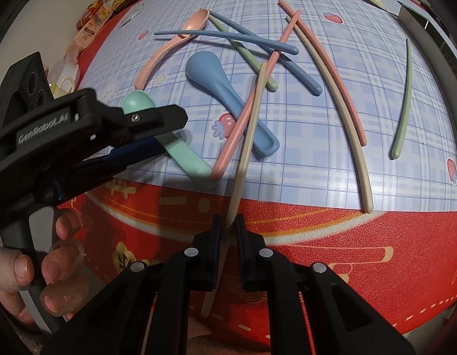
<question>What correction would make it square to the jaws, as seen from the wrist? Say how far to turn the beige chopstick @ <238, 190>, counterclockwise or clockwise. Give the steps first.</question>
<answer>Ends: upper <264, 61>; lower <206, 317>
Axis, lower to upper (right, down, forward): (0.22, -0.98, -0.01)
Fingers: (-0.01, -0.28, 0.96)
Result: Turn it CCW by 13°.</answer>
